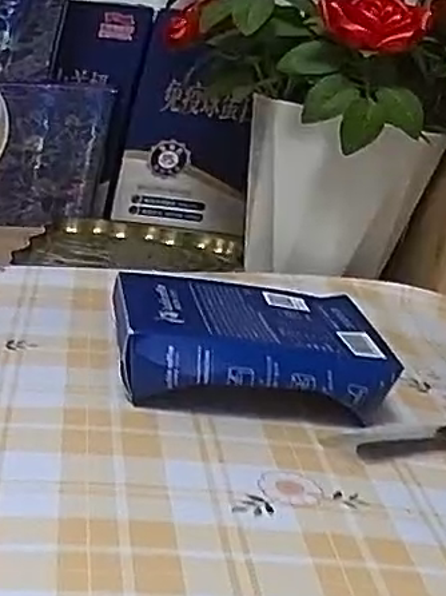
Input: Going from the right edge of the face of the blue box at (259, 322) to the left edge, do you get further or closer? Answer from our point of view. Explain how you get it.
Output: Normal (right, down, forward): [0.22, -0.93, -0.29]
Result: Closer.
